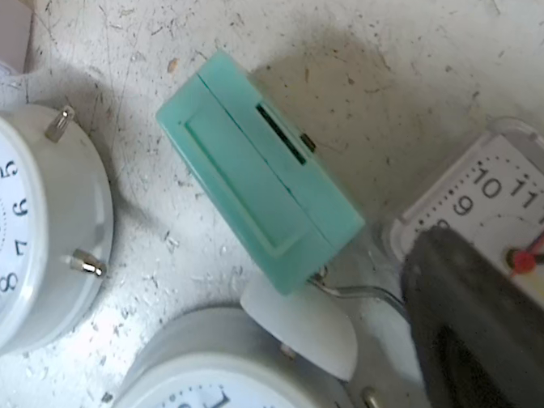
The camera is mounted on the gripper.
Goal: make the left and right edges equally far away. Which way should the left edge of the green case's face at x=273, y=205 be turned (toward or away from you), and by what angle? turn it toward me by 4°
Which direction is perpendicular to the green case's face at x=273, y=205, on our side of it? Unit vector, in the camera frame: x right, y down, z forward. x=-0.06, y=0.15, z=-0.99
